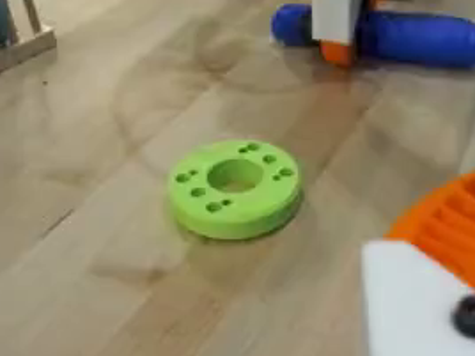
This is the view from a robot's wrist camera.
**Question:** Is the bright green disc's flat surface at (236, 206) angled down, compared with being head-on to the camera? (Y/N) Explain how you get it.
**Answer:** Normal (right, down, forward): [-0.07, -0.78, -0.62]
Result: N

